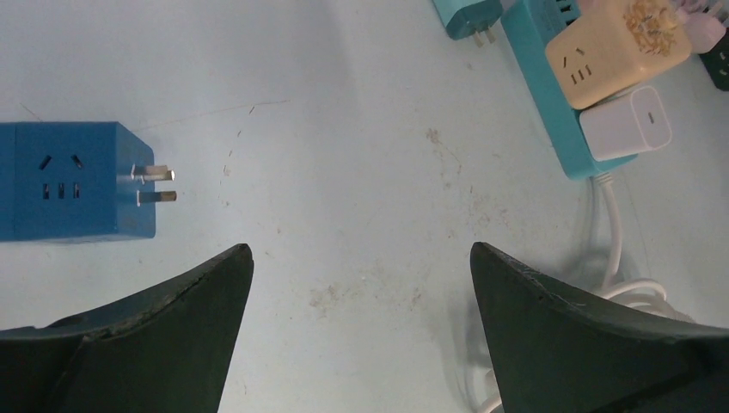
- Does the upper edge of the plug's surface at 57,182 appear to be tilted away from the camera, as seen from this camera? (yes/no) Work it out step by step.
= Normal (right, down, forward): [0.23, -0.12, -0.97]
Result: yes
